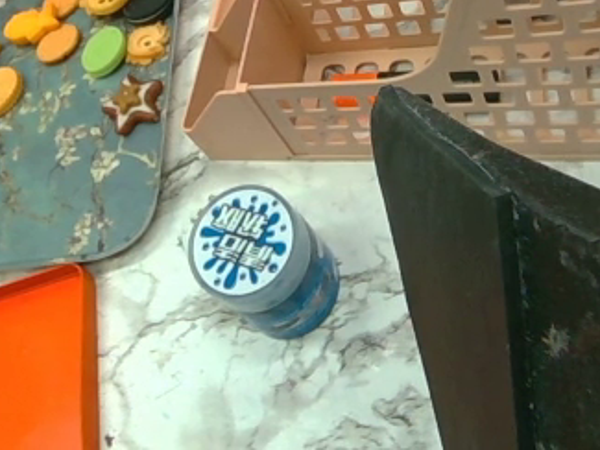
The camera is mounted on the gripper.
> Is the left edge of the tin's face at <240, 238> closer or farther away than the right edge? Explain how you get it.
Normal (right, down, forward): x=-0.33, y=-0.36, z=-0.87
Result: farther away
